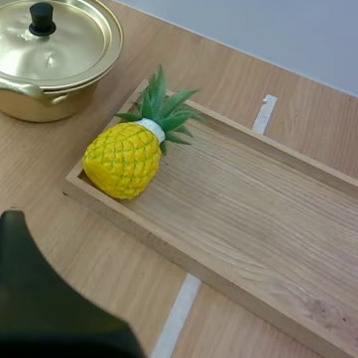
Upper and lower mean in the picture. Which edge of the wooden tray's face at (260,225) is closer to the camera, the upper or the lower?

Lower

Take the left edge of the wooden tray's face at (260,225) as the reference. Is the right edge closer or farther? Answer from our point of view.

Farther

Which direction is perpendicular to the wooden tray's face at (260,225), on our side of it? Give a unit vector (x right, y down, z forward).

[0.29, -0.51, -0.81]

